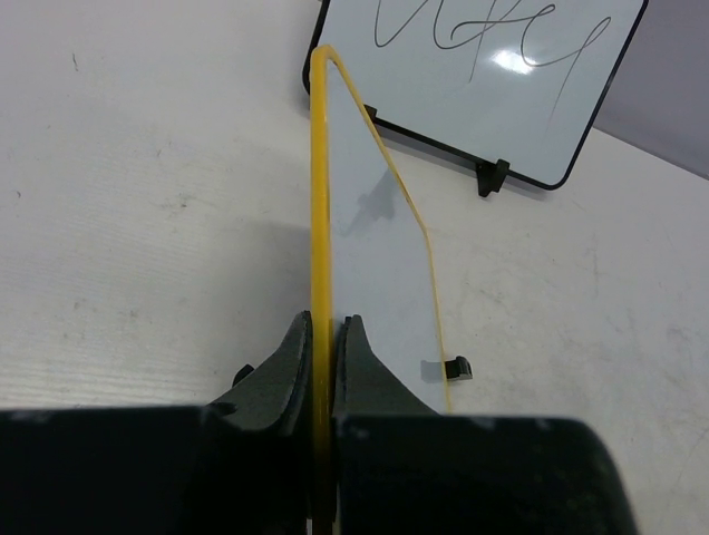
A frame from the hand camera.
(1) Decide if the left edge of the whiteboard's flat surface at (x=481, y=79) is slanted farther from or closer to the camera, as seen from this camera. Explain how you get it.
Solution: Normal (right, down, forward): (0.29, 0.32, -0.90)
Result: closer to the camera
